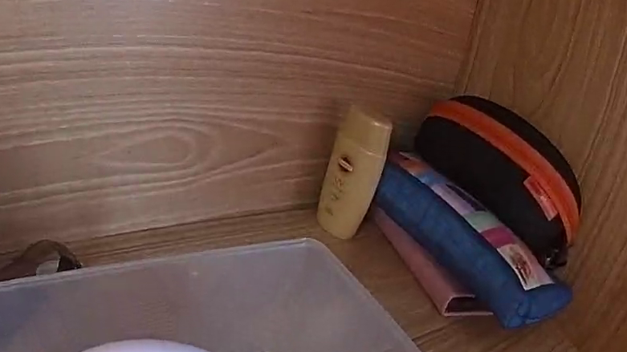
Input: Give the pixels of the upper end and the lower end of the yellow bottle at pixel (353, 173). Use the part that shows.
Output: (369, 110) and (335, 236)
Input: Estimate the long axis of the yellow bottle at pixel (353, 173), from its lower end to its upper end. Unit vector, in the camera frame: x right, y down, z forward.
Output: x=0.24, y=-0.90, z=-0.36
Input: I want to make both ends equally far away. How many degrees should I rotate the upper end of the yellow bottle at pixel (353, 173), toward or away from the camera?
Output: turn it 20 degrees away from the camera
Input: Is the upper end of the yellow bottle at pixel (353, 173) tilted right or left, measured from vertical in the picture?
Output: right
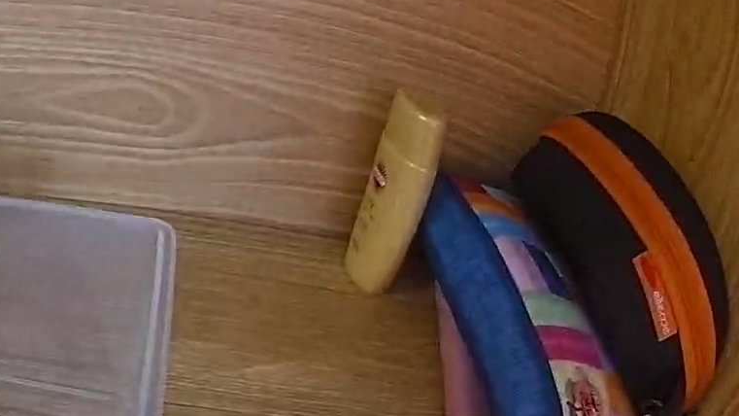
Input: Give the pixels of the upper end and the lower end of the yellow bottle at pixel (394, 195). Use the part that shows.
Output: (420, 98) and (361, 291)
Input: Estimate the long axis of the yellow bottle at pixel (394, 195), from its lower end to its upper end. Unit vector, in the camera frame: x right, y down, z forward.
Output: x=0.31, y=-0.85, z=-0.42
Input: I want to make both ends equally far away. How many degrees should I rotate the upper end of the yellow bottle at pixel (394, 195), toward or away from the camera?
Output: turn it 23 degrees away from the camera
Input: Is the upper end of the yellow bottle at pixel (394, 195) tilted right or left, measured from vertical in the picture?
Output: right
